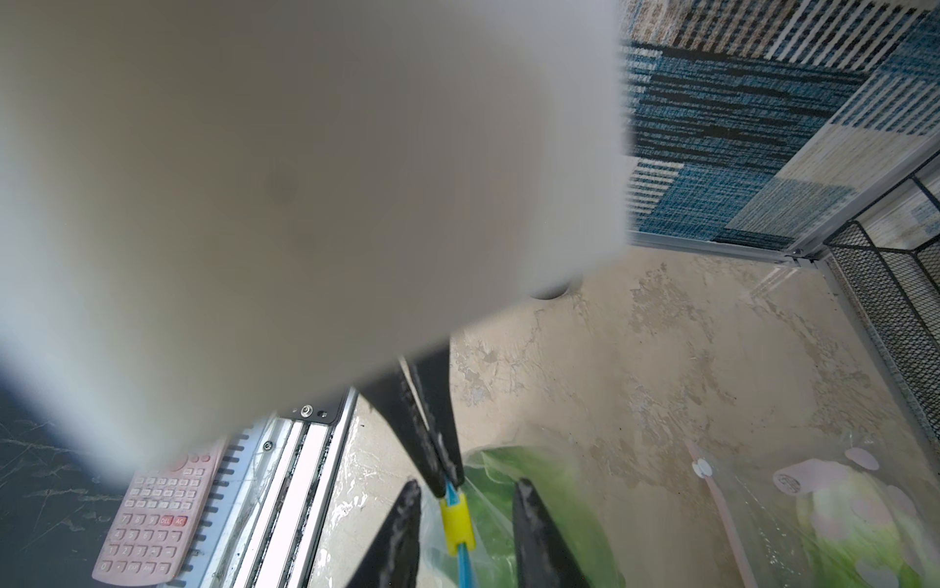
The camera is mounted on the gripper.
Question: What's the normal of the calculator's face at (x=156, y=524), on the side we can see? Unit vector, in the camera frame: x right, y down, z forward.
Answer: x=0.07, y=-0.45, z=-0.89

